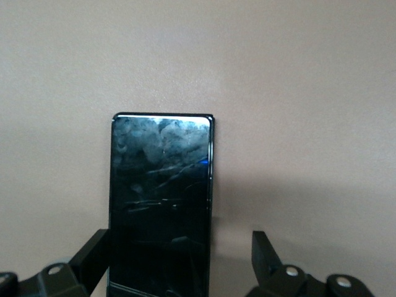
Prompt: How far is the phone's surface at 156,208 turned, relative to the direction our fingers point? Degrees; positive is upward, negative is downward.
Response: 8

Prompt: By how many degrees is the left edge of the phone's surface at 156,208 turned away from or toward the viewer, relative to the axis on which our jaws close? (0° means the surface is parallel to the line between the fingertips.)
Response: Away by 6°.

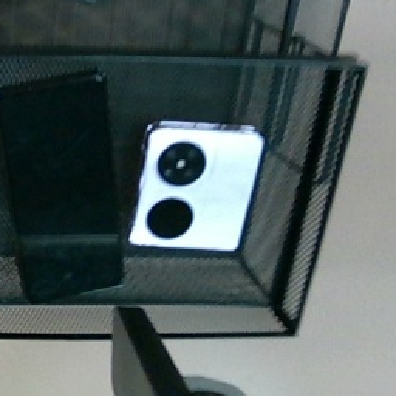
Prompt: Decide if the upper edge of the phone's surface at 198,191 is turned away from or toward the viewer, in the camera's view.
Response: Toward.

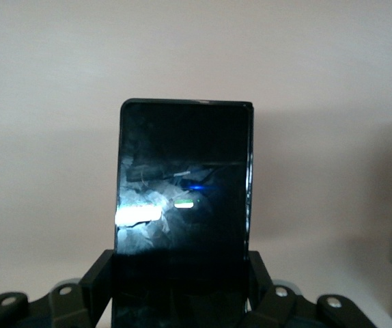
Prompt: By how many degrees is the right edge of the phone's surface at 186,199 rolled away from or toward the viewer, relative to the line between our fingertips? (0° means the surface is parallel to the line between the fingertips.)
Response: 0°.

